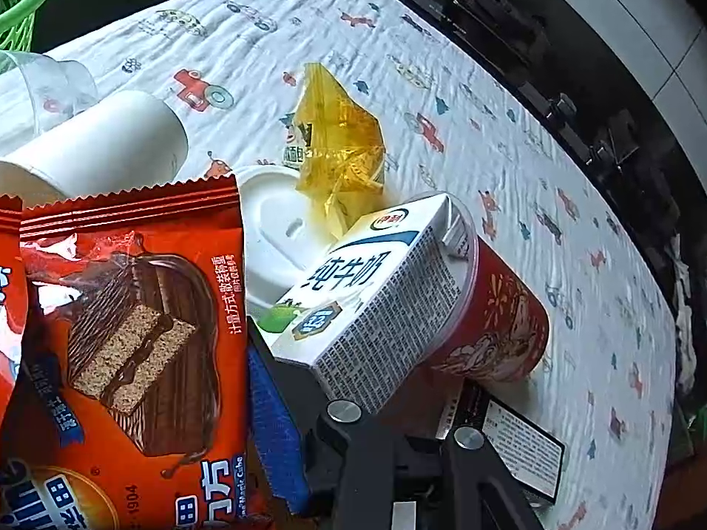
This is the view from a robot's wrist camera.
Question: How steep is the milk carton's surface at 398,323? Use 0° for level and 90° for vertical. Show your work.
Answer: Normal (right, down, forward): [0.67, -0.07, -0.74]
Up: [0.52, -0.46, -0.73]
Result: 24 degrees.

